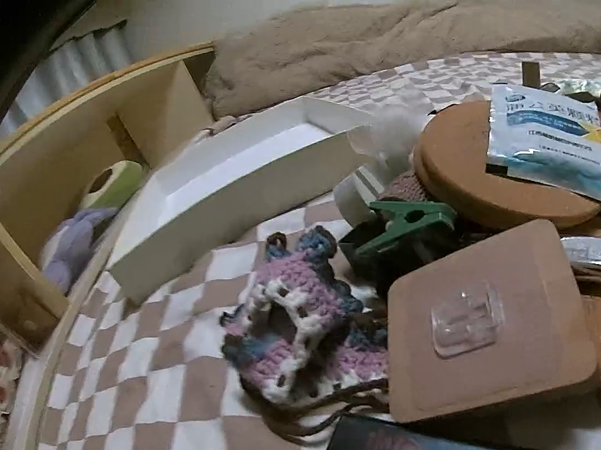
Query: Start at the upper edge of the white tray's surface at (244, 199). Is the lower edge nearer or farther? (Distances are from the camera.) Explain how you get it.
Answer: Normal (right, down, forward): (0.24, 0.40, -0.89)
Result: farther
